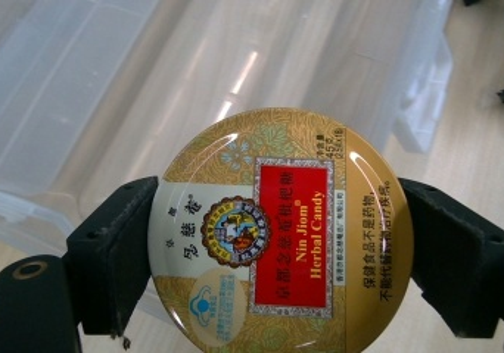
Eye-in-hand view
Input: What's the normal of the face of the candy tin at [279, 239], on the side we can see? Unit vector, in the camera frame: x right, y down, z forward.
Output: [-0.02, -0.11, -0.99]
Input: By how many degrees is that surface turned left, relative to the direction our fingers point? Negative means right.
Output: 3
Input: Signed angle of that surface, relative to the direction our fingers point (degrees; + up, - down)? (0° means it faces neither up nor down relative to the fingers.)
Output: 25
